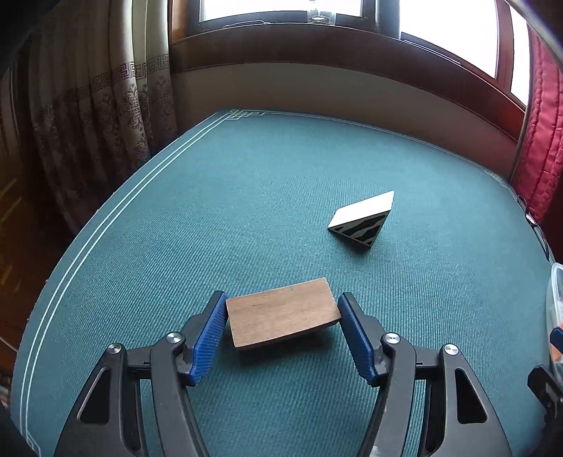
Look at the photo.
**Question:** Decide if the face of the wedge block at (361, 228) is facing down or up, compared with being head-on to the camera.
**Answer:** down

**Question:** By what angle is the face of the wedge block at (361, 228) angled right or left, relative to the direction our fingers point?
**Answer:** 34° left

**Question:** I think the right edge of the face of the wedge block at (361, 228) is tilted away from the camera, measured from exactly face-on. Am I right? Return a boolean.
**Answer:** false

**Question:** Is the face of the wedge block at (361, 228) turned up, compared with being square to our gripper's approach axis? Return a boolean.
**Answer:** false

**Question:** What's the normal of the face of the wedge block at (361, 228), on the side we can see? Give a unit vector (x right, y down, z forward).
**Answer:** (-0.51, 0.57, -0.65)

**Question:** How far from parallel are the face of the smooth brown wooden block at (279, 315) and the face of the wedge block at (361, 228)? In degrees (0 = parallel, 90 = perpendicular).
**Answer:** 87°

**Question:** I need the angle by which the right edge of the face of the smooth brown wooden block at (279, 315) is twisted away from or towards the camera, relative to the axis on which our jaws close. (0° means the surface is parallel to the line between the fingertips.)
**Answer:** 4° away from the camera

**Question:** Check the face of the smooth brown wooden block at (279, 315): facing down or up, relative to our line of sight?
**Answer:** up

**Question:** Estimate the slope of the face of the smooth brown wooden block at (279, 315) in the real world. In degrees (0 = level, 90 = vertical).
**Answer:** 3°

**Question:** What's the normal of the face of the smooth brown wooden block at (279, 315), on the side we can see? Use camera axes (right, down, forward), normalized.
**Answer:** (0.08, -0.67, -0.74)

